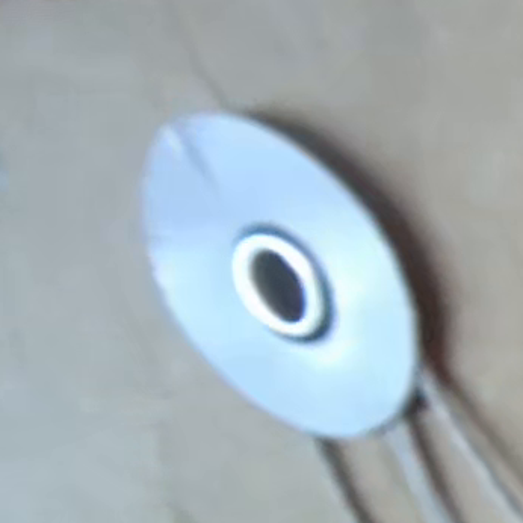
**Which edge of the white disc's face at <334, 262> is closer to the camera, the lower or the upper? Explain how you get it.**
Normal (right, down, forward): (-0.75, 0.24, -0.61)
Result: The upper edge

